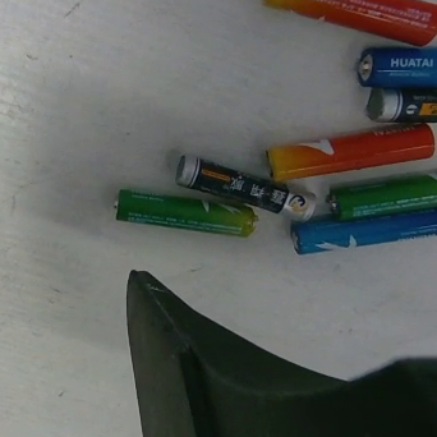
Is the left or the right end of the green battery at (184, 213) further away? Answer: right
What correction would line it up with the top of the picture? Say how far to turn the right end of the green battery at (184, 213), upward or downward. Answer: turn it up by 6 degrees
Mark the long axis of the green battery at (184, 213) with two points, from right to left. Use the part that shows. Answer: (256, 221) and (116, 206)
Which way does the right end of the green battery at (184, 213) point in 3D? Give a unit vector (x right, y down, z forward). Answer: [0.96, 0.11, 0.24]
